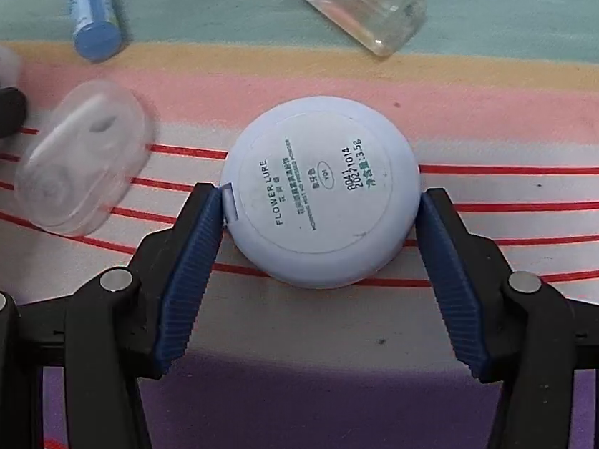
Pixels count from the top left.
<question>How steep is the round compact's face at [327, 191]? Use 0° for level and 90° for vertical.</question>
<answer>0 degrees</answer>
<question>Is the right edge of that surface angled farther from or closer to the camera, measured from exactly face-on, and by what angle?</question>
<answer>Closer to the camera by 3 degrees</answer>
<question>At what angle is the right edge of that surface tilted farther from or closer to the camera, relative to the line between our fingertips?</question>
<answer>Closer to the camera by 4 degrees</answer>
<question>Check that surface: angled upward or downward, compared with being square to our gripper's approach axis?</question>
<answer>Upward</answer>
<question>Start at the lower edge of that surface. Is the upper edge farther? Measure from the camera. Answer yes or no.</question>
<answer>Yes</answer>
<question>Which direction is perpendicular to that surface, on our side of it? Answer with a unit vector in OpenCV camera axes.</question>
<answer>(-0.10, -0.18, -0.98)</answer>
